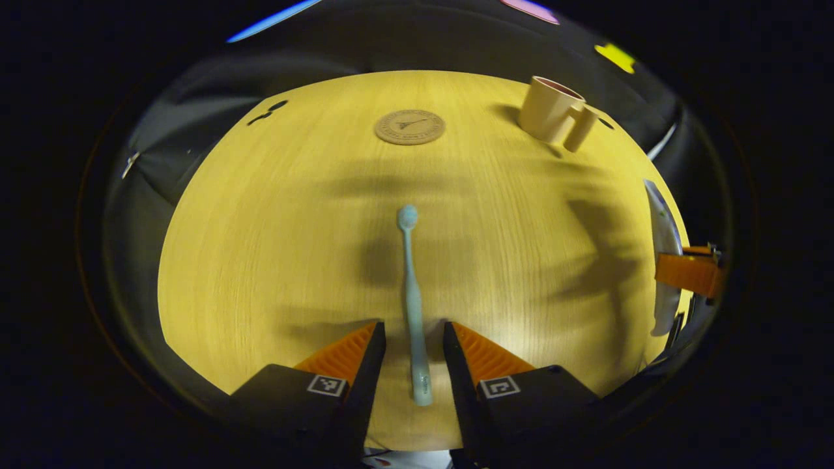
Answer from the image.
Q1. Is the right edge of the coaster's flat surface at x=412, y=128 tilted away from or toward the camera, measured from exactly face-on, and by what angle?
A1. Toward the camera by 3°.

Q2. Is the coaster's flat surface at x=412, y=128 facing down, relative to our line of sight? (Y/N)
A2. N

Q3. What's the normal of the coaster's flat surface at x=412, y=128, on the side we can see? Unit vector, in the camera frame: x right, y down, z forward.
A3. (-0.01, -0.40, -0.92)

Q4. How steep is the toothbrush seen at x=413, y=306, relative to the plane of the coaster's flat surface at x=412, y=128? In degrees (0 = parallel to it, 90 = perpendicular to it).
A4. 1°.

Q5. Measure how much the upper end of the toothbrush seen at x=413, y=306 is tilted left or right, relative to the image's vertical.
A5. Left by 6°.

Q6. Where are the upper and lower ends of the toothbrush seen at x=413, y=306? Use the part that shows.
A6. x=404, y=205 and x=424, y=406

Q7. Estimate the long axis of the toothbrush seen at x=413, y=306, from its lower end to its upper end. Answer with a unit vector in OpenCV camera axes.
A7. (-0.09, -0.90, 0.42)

